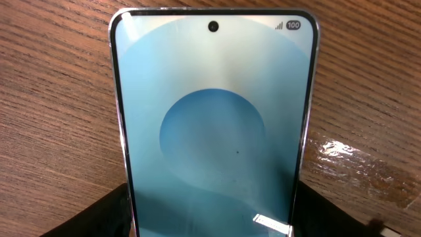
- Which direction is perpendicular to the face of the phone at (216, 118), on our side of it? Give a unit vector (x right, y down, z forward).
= (0.00, 0.32, -0.95)
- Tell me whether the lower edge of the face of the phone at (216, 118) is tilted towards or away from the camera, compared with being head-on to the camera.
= Away from the camera
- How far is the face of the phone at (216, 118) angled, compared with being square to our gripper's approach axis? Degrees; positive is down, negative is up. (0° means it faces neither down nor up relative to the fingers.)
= -7
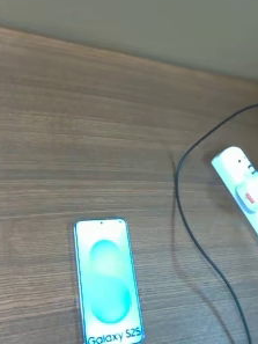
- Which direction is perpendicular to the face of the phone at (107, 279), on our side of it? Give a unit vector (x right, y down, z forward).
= (0.41, -0.37, -0.83)
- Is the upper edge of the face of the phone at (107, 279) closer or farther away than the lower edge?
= Farther away
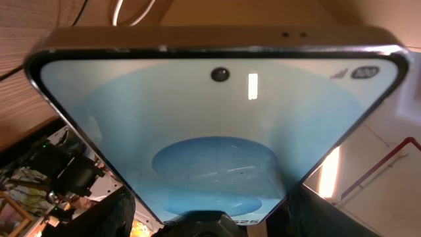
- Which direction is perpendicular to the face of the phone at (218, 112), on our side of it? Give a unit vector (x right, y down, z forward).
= (-0.01, 0.72, -0.69)
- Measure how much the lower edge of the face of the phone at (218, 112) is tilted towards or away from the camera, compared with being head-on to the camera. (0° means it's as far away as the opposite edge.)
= 44 degrees away from the camera
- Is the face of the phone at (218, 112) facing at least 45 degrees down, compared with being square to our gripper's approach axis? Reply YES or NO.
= NO
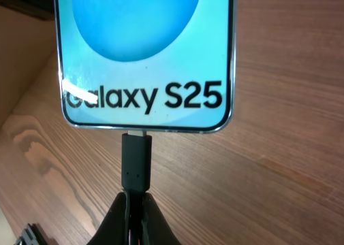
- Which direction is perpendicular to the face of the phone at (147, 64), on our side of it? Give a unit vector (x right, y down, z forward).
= (-0.17, 0.14, -0.98)
